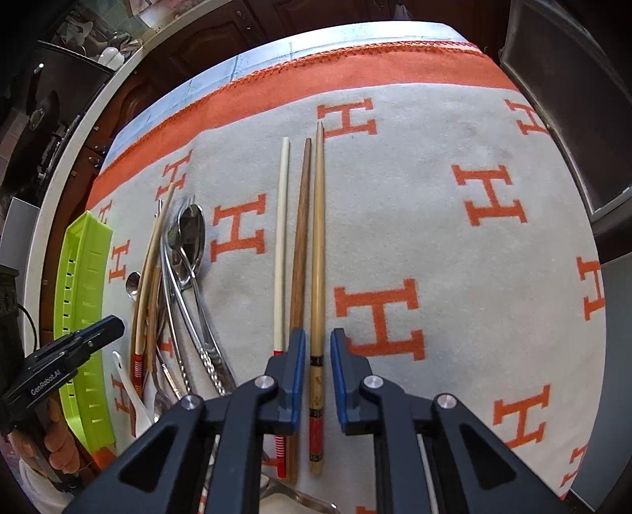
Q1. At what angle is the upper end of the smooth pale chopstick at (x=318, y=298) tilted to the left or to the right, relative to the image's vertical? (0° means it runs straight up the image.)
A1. 1° right

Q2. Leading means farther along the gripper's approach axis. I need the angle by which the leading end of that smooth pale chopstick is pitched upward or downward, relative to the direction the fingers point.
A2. 62° up

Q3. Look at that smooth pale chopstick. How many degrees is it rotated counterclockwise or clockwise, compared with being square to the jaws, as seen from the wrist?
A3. 1° CW

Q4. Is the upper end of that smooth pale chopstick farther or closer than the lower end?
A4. farther

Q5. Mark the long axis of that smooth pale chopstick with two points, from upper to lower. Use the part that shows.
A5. (x=320, y=121) and (x=315, y=474)

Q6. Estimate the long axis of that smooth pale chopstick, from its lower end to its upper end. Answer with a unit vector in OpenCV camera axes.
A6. (0.01, -0.96, 0.29)

